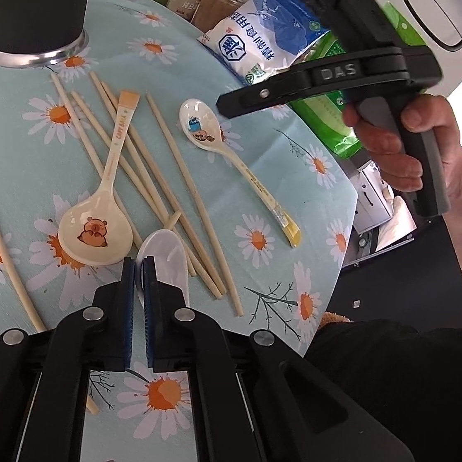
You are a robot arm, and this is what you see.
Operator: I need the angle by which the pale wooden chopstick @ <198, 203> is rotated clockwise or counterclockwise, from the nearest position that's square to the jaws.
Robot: 23 degrees counterclockwise
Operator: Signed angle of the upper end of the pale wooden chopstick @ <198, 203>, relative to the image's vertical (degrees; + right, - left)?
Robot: -23
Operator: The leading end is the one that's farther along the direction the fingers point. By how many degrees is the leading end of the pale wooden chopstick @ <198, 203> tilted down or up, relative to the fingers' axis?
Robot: 54 degrees up
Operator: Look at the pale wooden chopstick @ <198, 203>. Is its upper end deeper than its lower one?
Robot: Yes
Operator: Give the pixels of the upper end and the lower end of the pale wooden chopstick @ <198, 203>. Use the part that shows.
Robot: <147, 93> and <242, 315>
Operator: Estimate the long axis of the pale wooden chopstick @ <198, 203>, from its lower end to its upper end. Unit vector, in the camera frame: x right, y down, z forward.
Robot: (-0.40, -0.91, 0.10)
